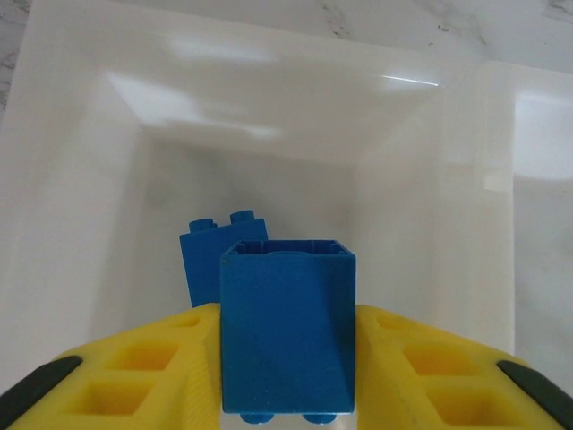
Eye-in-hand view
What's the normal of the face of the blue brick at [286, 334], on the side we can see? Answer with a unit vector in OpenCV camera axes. [0.02, -0.01, -1.00]
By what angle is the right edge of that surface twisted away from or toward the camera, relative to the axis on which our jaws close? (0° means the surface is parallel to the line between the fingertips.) 2° away from the camera
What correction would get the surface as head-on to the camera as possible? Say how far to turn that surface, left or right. Turn it 1° left
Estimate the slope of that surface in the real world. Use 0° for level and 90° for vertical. 10°
